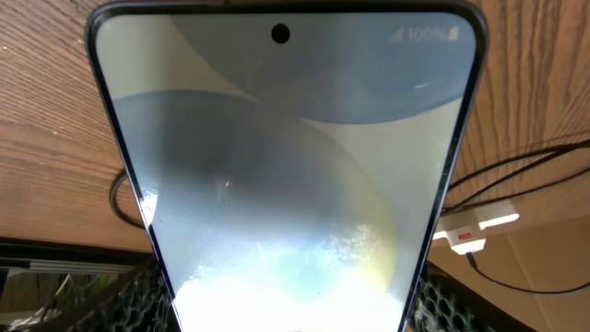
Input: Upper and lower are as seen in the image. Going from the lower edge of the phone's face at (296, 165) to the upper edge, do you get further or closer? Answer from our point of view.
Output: closer
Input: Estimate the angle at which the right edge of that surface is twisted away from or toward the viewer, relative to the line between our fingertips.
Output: 2 degrees toward
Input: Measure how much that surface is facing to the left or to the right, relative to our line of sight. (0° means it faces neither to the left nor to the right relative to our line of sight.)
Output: 2 degrees left
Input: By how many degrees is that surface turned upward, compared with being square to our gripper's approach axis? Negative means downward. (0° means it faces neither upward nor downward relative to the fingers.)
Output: -3
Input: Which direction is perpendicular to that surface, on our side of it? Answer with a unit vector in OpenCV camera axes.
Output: [-0.03, 0.49, -0.87]
